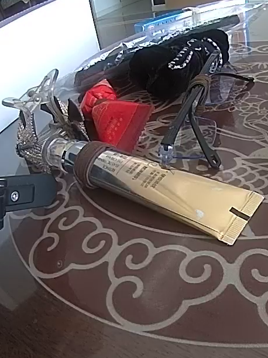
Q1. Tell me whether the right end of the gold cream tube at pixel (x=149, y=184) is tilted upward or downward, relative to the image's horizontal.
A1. down

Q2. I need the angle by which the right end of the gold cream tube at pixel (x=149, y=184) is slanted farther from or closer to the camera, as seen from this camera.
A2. 33 deg closer

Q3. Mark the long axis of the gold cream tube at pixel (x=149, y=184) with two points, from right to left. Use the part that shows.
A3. (x=253, y=223) and (x=45, y=148)

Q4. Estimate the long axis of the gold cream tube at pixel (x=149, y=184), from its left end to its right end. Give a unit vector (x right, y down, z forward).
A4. [0.79, 0.29, -0.53]

